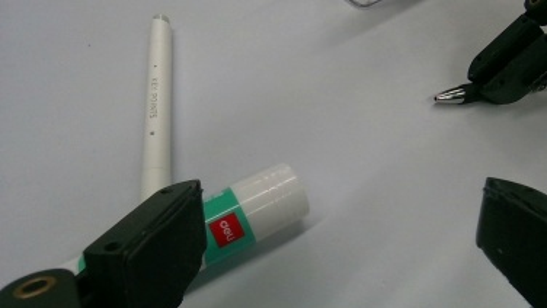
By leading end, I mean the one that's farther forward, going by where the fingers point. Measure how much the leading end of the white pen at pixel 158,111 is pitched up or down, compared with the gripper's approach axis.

up by 42°

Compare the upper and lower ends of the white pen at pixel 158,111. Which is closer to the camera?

lower

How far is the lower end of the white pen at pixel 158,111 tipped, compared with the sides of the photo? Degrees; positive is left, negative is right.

2

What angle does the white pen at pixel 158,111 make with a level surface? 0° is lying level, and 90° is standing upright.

0°

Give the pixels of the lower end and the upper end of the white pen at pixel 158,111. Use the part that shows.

155,201 and 163,15

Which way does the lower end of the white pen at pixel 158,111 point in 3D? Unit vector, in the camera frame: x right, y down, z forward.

x=0.15, y=0.81, z=-0.57

